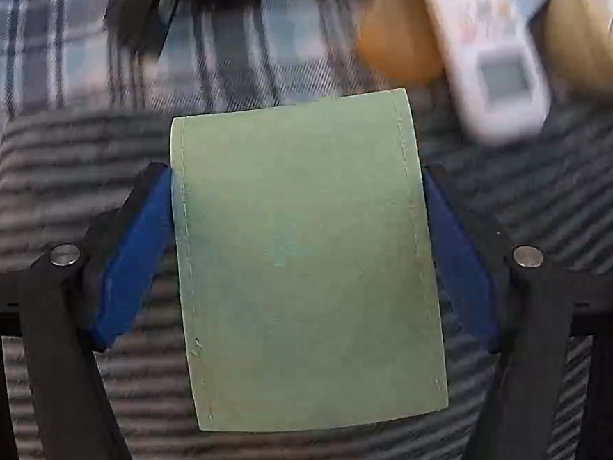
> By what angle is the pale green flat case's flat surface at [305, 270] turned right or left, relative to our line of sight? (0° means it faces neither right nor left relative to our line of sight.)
2° left
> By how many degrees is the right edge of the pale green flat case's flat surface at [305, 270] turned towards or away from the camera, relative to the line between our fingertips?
4° towards the camera
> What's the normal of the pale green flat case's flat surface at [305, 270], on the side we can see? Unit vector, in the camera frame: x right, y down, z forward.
(-0.03, -0.06, -1.00)
